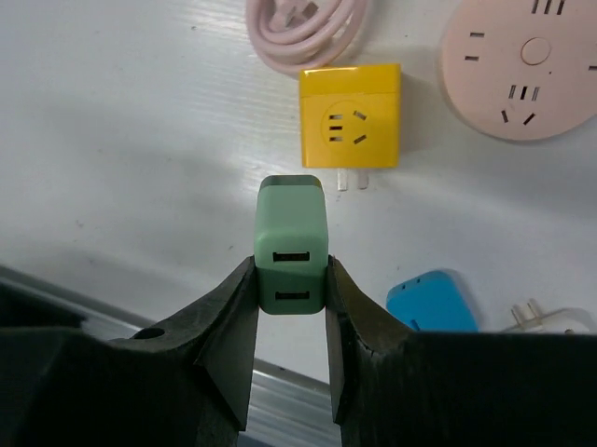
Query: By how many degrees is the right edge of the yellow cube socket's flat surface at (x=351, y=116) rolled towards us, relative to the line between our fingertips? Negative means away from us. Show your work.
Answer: Normal (right, down, forward): [-0.26, 0.31, -0.92]
Line between the fingertips: [1.00, 0.00, -0.03]
Result: 13
